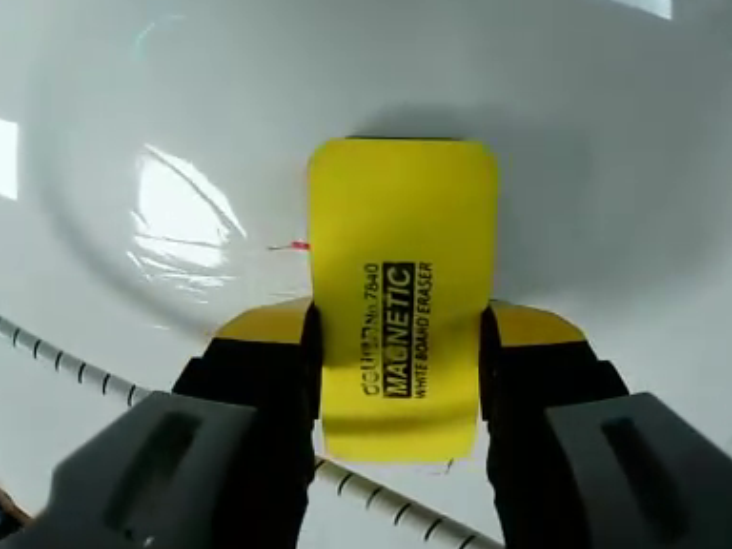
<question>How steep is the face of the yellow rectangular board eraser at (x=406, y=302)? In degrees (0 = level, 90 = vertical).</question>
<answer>4°</answer>
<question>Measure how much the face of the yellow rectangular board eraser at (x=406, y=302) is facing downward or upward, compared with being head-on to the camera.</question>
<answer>22° down</answer>
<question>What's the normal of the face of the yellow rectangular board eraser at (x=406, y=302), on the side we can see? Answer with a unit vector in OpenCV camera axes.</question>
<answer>[-0.08, 0.31, -0.95]</answer>
